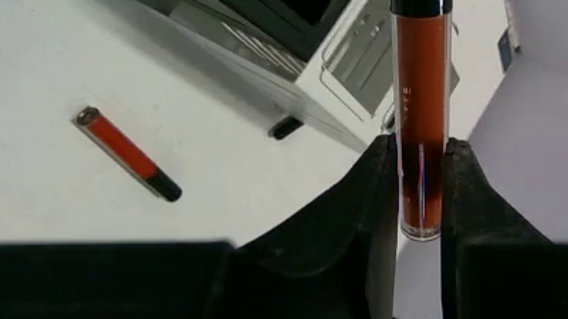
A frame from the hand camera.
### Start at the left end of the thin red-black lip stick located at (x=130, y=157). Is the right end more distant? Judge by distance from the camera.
Yes.

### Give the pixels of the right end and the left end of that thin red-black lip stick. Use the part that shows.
(x=178, y=198) and (x=79, y=113)

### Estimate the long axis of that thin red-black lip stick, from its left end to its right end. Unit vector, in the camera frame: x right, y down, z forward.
x=0.36, y=0.50, z=0.79

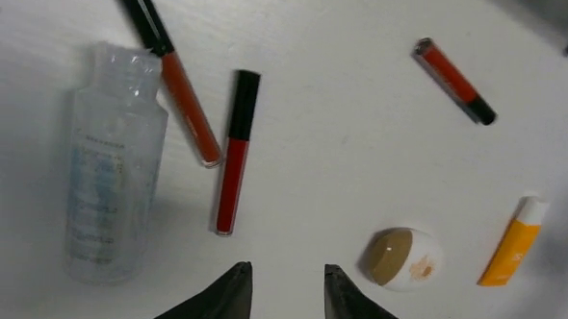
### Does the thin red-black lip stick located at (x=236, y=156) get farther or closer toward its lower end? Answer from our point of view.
Farther.

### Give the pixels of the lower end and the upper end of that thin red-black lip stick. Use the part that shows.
(x=224, y=236) and (x=250, y=71)

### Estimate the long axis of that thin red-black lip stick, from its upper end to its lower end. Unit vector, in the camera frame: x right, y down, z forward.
x=-0.20, y=0.95, z=0.25

